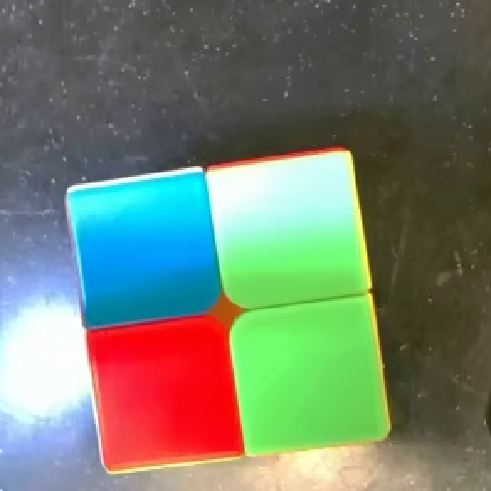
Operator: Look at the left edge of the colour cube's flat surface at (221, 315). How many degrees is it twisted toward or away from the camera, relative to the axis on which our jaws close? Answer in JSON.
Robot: {"direction": "away", "degrees": 3}
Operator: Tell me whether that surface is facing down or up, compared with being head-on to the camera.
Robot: down
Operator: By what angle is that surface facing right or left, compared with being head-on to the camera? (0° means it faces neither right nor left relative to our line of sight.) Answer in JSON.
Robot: {"direction": "left", "degrees": 4}
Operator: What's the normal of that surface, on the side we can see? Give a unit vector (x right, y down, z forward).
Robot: (-0.02, 0.07, -1.00)
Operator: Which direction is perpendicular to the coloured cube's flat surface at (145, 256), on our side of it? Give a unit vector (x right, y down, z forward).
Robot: (-0.02, 0.07, -1.00)
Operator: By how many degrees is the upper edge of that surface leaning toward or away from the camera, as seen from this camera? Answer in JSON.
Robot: {"direction": "toward", "degrees": 5}
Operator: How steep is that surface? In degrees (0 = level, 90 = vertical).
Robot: 1°
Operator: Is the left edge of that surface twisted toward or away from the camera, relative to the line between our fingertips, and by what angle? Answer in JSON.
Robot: {"direction": "away", "degrees": 2}
